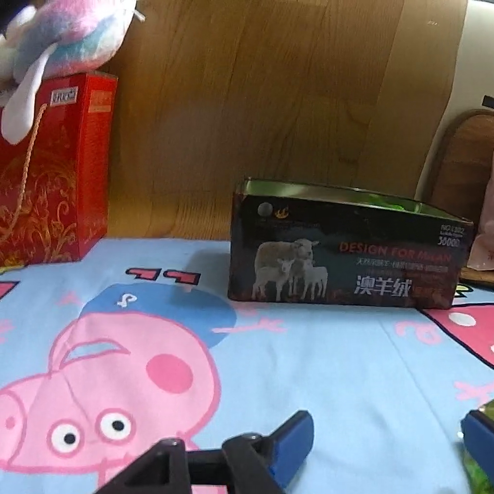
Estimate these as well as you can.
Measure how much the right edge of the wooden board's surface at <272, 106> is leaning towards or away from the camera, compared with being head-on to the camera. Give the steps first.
Normal (right, down, forward): (-0.06, 0.38, -0.92)
Result: Towards the camera by 2°.
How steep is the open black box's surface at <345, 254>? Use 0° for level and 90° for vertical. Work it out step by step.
Normal (right, down, forward): (-0.02, 0.27, -0.96)
Up: (0.05, -0.94, -0.32)
Result: 87°.
